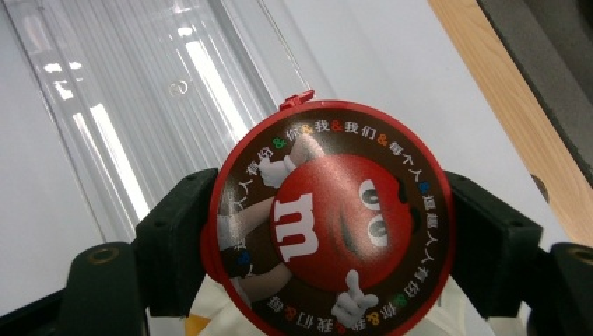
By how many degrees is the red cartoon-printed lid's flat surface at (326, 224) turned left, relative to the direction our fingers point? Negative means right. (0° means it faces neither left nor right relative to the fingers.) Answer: -2
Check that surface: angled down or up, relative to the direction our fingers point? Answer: up
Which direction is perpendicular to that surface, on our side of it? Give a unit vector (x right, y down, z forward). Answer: (0.03, -0.07, -1.00)
